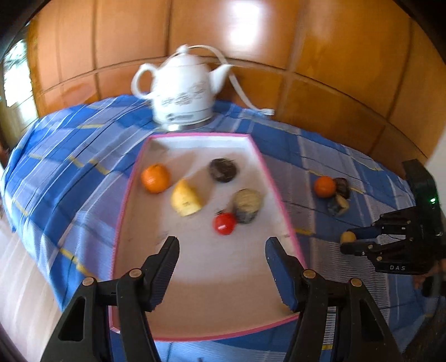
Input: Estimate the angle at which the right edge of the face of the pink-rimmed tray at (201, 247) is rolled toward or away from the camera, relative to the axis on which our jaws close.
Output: 5 degrees away from the camera
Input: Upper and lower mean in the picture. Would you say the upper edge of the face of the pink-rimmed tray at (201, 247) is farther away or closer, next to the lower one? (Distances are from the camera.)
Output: farther away
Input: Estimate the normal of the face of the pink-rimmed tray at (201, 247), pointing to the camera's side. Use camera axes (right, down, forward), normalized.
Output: [0.10, -0.71, -0.69]
